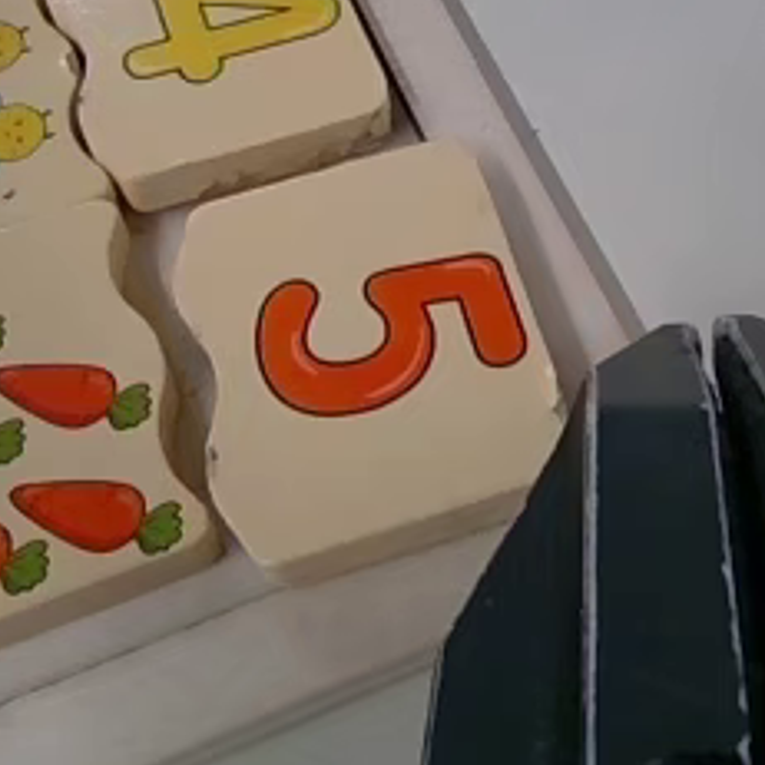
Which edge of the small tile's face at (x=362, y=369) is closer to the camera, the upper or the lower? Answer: The lower edge.
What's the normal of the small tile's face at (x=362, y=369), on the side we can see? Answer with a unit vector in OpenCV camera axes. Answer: x=-0.10, y=-0.51, z=-0.85
